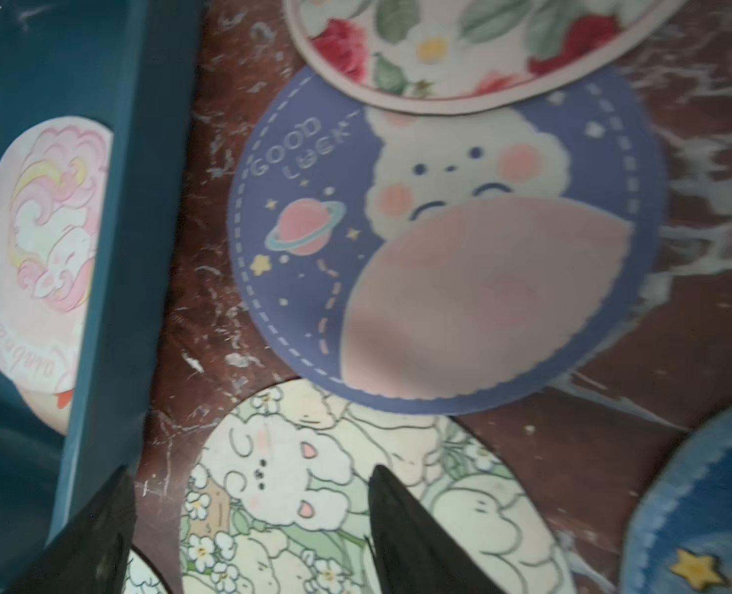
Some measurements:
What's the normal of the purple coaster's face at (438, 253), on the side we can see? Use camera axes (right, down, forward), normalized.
(-0.03, -0.05, -1.00)
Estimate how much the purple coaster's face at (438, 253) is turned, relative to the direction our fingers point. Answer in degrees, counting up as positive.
30
